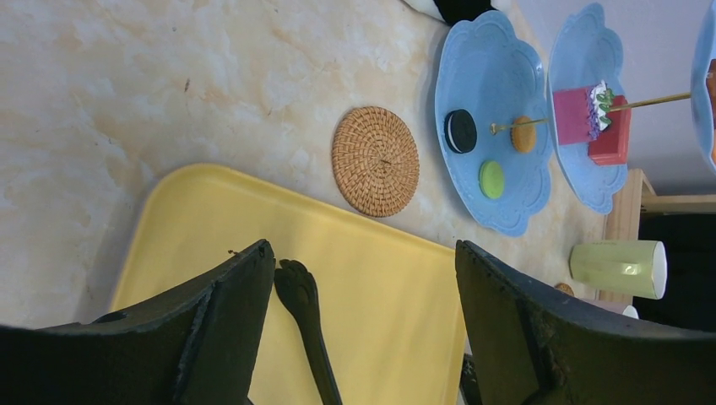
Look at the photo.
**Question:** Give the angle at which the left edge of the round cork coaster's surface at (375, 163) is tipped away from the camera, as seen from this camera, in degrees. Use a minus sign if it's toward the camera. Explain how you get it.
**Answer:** Normal (right, down, forward): x=0.62, y=-0.03, z=-0.78
Result: -42

